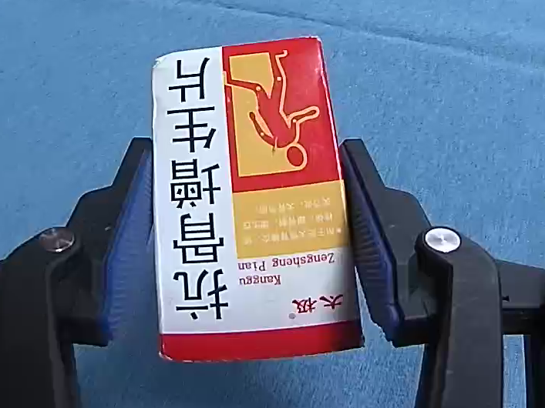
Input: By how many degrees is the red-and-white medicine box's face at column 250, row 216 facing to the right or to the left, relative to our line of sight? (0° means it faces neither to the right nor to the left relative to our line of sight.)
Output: left by 4°
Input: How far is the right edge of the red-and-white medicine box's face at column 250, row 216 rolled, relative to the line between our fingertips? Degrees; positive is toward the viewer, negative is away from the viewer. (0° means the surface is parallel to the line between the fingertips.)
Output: 5
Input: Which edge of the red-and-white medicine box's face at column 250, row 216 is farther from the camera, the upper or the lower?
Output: upper
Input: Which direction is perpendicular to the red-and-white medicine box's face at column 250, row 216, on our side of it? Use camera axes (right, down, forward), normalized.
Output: (-0.02, -0.23, -0.97)
